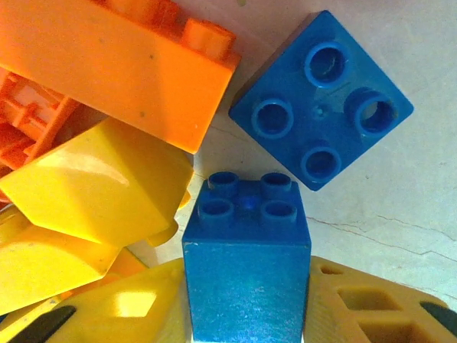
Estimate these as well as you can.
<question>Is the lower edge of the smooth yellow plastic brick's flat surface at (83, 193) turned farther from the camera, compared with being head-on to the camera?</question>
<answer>Yes</answer>
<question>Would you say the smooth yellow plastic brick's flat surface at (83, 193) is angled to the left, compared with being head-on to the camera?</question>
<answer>Yes</answer>
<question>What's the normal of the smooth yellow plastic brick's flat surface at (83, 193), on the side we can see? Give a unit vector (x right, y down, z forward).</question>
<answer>(-0.11, 0.43, -0.90)</answer>
